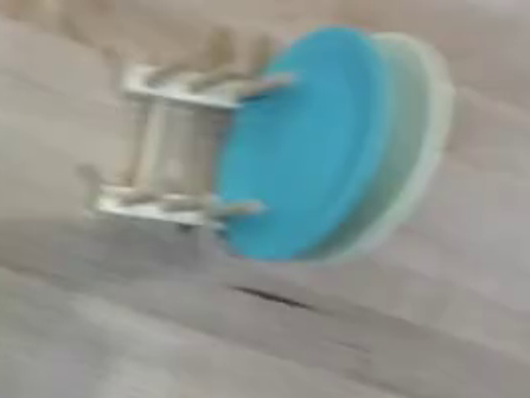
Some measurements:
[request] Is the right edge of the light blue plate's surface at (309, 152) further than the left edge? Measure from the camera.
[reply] No
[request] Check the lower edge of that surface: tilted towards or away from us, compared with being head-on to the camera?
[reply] Towards
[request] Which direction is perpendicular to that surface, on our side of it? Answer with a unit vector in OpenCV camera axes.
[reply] (-0.79, -0.22, -0.57)
